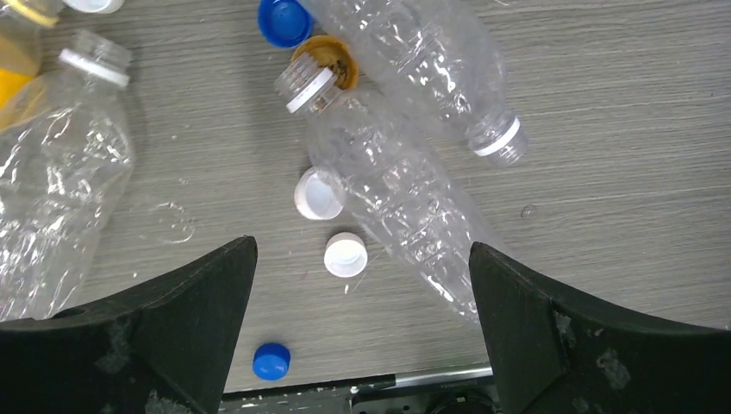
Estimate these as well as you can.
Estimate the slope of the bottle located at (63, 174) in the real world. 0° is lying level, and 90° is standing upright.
4°.
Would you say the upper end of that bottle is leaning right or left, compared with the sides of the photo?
Right.
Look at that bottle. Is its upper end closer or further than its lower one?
Closer.
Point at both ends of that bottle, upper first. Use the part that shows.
(93, 33) and (31, 320)
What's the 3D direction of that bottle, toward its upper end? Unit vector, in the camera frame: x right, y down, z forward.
[0.40, -0.88, -0.25]
